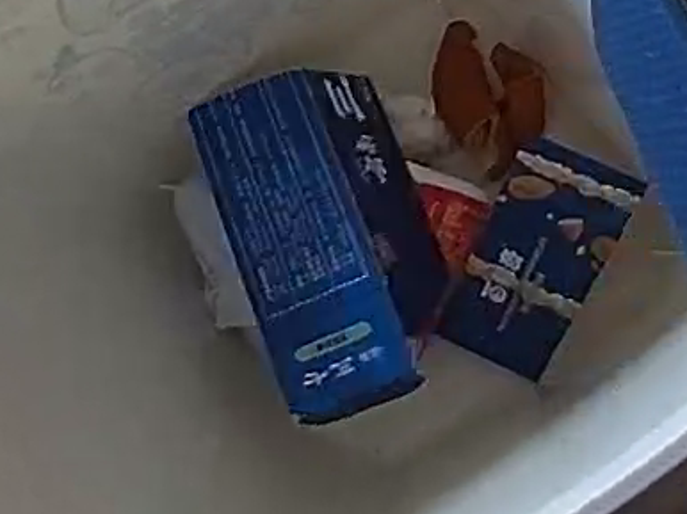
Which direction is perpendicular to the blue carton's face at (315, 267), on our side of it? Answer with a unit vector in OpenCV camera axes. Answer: [-0.39, -0.16, -0.91]
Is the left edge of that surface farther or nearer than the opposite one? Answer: farther
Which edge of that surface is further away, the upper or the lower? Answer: the upper edge
